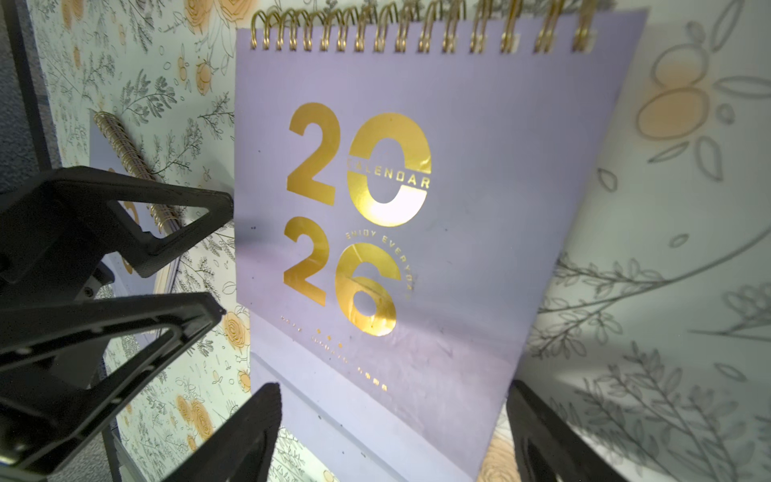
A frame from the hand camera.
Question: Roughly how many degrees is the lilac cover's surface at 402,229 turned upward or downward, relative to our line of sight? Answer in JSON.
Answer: {"direction": "down", "degrees": 10}

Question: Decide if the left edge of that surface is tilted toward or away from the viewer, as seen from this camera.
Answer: Away.

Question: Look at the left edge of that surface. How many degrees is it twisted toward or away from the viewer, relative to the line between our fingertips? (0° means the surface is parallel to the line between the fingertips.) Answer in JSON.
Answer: {"direction": "away", "degrees": 33}

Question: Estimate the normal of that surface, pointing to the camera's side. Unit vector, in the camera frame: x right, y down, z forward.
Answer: [-0.55, 0.19, -0.81]

